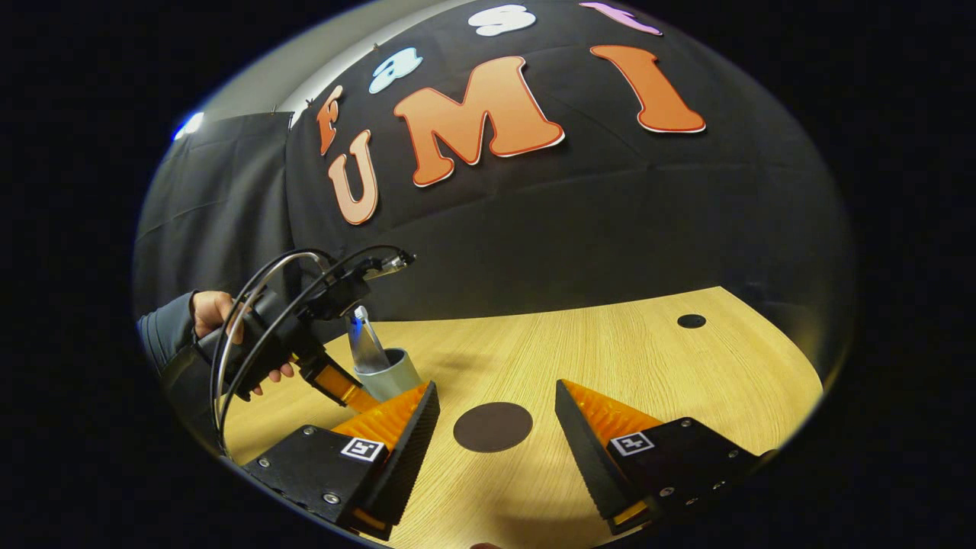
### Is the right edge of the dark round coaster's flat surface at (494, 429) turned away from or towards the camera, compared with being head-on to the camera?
Towards

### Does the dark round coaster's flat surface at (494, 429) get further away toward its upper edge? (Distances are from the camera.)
Yep

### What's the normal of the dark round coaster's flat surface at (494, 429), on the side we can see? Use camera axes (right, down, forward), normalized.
x=-0.23, y=-0.96, z=-0.18

